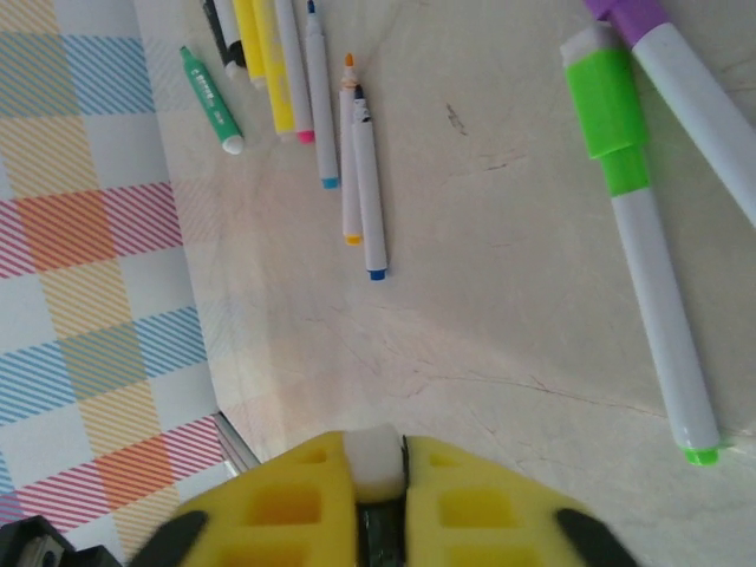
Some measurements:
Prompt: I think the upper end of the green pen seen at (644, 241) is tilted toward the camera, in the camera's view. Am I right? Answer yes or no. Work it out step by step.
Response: Ends: upper (590, 27); lower (699, 464)
Axis, lower to upper (right, down, forward): x=-0.31, y=-0.94, z=-0.13
Result: yes

